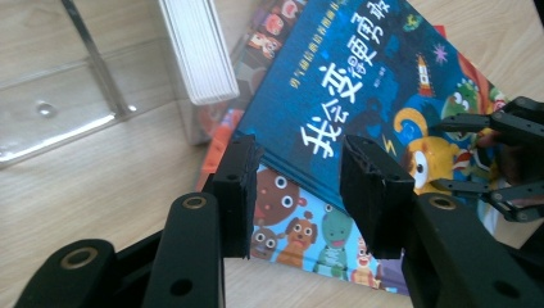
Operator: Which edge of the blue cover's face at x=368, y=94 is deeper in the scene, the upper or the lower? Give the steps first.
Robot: Normal (right, down, forward): [0.37, -0.09, -0.92]
Result: upper
